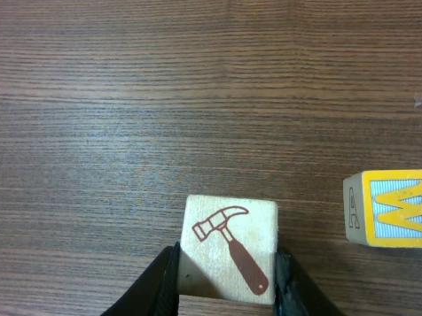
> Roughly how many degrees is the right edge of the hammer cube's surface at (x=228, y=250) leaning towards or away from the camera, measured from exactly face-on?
towards the camera by 3 degrees
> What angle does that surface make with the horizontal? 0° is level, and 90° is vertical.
10 degrees
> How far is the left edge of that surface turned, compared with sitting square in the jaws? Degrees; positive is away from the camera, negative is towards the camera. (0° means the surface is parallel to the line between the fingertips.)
3
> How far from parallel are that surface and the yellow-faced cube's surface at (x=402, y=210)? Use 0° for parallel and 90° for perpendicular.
11 degrees
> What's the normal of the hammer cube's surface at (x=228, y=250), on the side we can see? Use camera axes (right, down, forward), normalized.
[-0.11, -0.36, -0.93]
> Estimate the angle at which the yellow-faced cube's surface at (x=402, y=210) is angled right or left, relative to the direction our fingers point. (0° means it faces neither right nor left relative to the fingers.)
left by 9 degrees
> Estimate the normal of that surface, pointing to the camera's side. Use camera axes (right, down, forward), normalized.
[-0.19, -0.19, -0.96]
